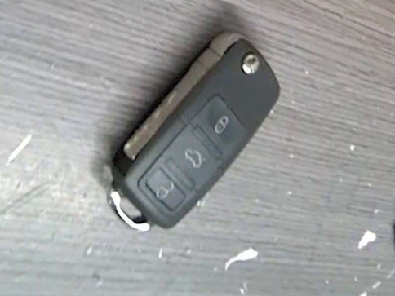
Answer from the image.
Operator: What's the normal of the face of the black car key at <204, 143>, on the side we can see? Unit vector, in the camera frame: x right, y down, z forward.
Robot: x=0.51, y=0.43, z=-0.75
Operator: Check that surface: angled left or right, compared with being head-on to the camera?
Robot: right
